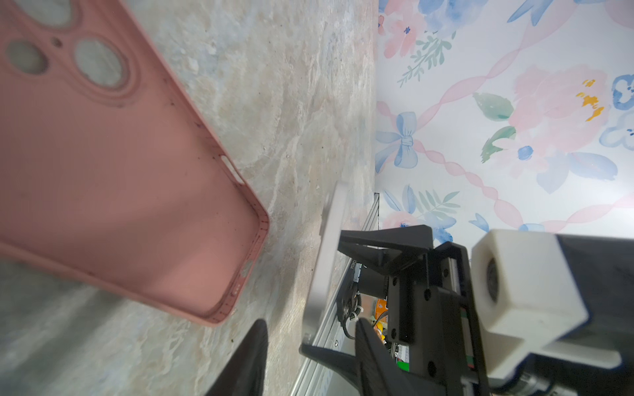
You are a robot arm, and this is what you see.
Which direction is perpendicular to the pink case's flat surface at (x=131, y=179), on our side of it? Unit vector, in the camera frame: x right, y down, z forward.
(0.91, 0.08, -0.40)
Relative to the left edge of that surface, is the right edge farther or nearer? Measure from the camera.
farther
